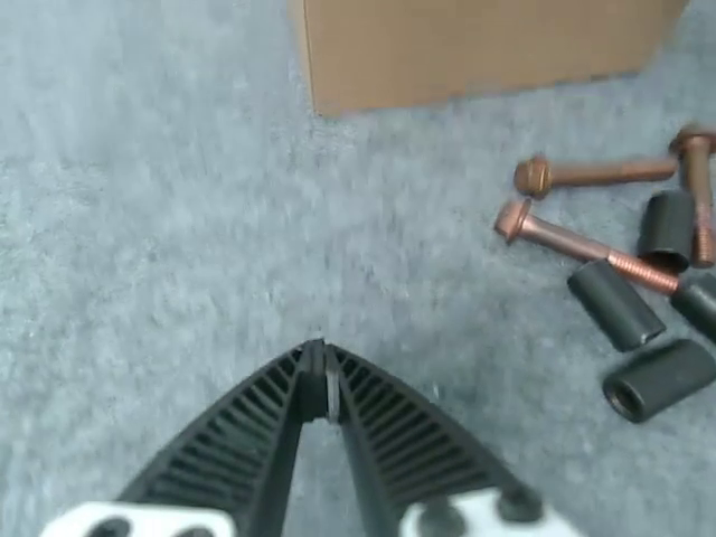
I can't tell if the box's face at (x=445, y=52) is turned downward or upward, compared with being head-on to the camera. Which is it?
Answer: Down
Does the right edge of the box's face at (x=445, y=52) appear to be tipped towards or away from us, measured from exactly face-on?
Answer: Away
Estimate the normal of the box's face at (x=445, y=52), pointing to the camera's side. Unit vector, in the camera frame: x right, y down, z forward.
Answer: [0.17, 0.84, -0.51]
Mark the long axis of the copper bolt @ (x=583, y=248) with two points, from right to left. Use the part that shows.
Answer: (x=678, y=286) and (x=498, y=214)
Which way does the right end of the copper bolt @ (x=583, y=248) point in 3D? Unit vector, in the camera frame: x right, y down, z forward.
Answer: [0.90, 0.40, -0.17]
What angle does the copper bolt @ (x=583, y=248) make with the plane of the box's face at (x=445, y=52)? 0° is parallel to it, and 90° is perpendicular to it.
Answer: 35°
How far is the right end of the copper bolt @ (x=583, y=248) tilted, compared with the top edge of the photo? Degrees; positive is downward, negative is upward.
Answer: 22
